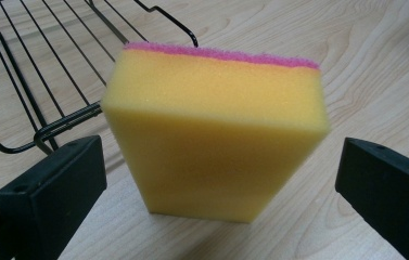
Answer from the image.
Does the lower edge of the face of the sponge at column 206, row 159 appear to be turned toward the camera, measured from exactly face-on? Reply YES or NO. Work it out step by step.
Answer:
Normal (right, down, forward): (-0.08, 0.81, -0.58)
Result: NO
